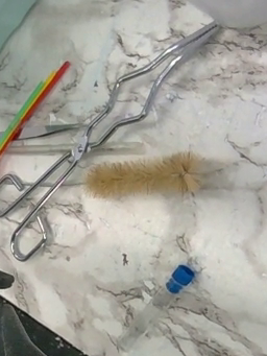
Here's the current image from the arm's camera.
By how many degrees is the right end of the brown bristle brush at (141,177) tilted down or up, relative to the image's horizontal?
up by 6°

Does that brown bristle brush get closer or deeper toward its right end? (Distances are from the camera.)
closer

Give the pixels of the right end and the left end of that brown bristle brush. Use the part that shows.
(201,171) and (84,184)

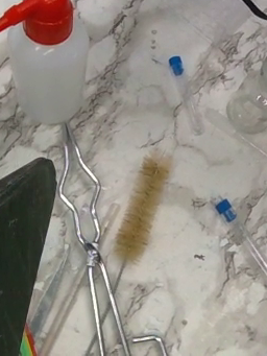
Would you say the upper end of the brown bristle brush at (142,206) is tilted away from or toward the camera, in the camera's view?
away from the camera

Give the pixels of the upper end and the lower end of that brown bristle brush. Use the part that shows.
(161,153) and (123,260)

